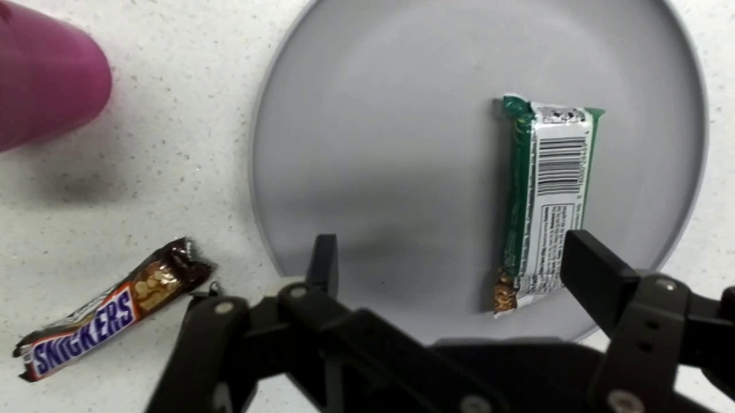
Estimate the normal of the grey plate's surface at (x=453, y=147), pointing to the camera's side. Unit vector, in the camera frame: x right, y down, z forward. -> [0.01, 0.29, -0.96]
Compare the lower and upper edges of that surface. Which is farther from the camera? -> The lower edge.
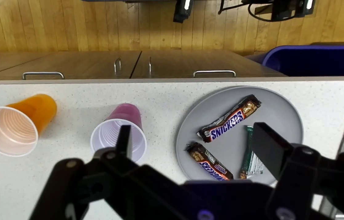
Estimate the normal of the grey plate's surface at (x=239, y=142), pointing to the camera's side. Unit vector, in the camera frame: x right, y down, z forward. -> [0.08, 0.39, -0.92]
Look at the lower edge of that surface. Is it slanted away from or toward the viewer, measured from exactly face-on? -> Away.
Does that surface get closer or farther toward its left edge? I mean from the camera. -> Closer.
